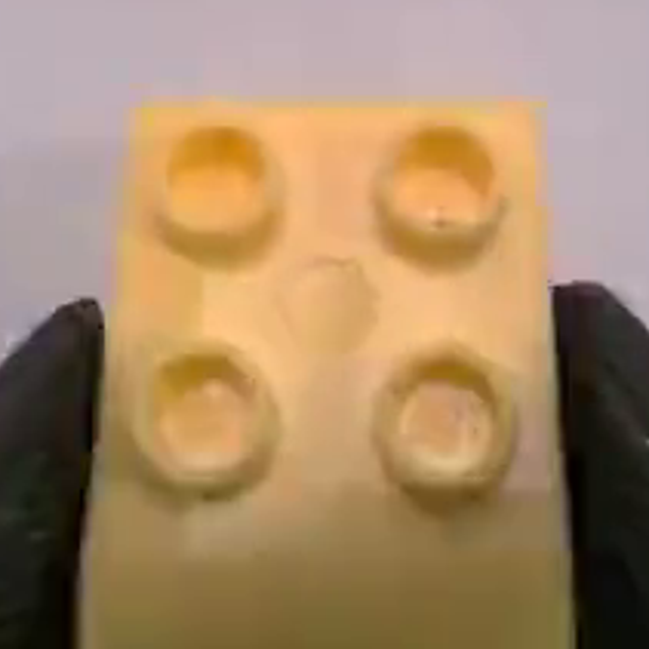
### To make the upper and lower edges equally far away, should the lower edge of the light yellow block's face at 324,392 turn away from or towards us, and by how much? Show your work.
Normal (right, down, forward): x=-0.02, y=-0.17, z=-0.98
Result: Turn it 7 degrees away from us

